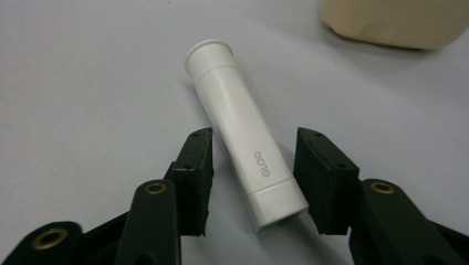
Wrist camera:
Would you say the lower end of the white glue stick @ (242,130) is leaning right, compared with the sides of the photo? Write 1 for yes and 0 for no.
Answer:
1
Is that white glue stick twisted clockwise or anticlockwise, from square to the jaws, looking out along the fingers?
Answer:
anticlockwise
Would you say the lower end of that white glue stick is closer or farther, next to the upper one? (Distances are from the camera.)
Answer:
closer
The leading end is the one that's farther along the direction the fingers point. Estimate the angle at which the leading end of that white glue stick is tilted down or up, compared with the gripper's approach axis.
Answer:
up by 43°
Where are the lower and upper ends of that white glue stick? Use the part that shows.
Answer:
(284,219) and (200,43)
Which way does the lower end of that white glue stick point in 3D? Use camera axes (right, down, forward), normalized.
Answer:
x=0.37, y=0.81, z=-0.45
